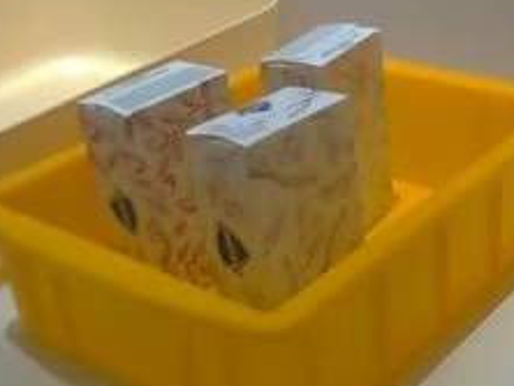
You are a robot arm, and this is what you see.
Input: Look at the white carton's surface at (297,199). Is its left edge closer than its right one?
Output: yes
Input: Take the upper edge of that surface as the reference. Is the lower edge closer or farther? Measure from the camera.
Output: farther
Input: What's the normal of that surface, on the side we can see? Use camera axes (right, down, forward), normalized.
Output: x=0.71, y=0.18, z=-0.68
